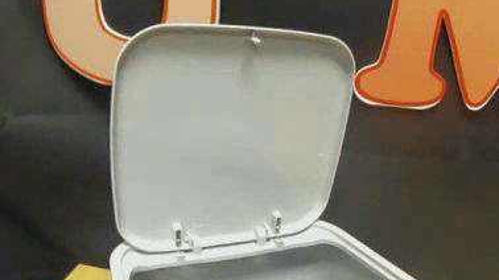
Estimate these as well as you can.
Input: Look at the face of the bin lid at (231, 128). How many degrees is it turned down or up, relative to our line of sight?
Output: down by 20°
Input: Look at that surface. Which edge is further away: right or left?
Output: right
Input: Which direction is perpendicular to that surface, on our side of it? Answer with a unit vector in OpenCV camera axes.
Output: [0.40, 0.35, -0.85]
